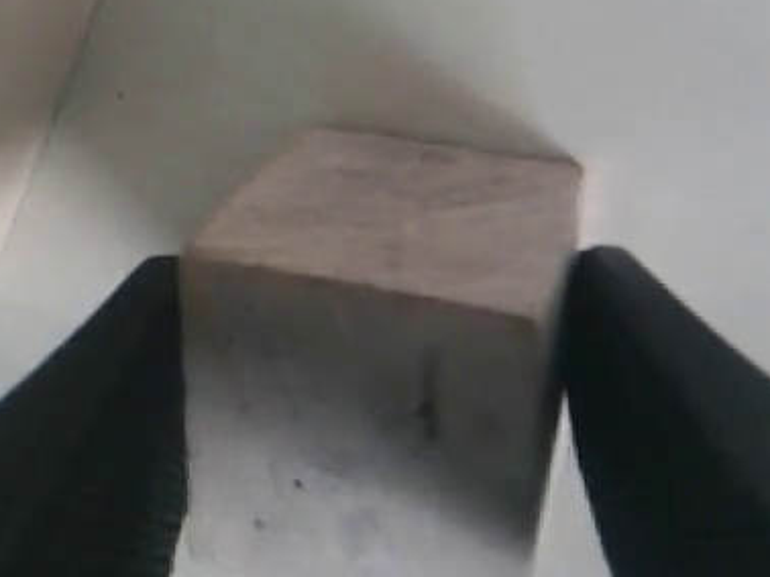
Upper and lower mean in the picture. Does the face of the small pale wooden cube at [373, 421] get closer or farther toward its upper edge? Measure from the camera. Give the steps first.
Normal (right, down, forward): x=-0.22, y=0.52, z=-0.82
Result: closer
